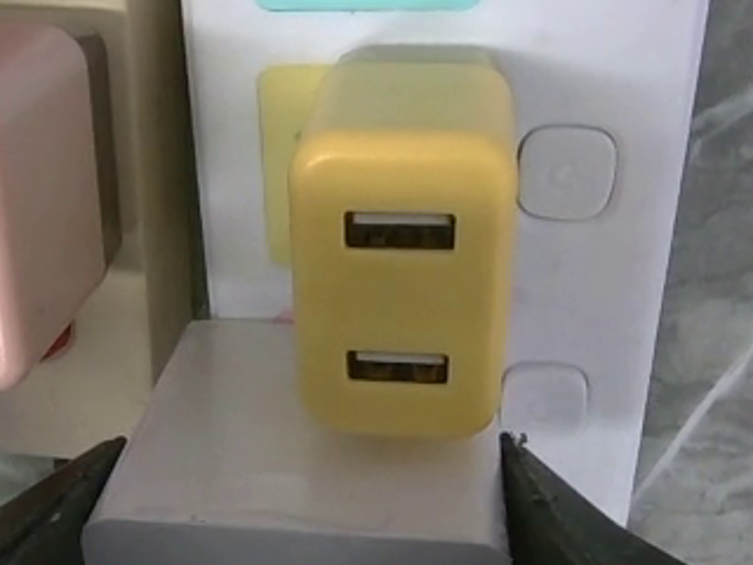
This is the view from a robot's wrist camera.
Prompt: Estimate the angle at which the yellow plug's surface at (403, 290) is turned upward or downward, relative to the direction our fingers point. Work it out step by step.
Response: Normal (right, down, forward): (-0.12, 0.40, -0.91)
Fingers: (-0.02, -0.72, 0.70)
Result: up by 22°

